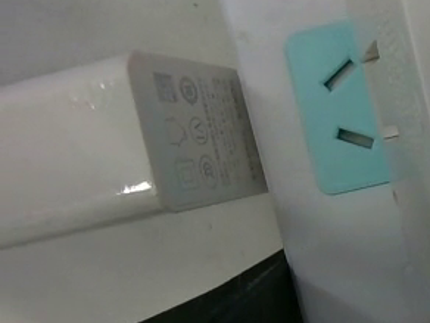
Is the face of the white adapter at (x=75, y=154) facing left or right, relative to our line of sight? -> left
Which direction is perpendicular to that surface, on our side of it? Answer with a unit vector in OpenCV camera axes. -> [-0.44, 0.02, -0.90]
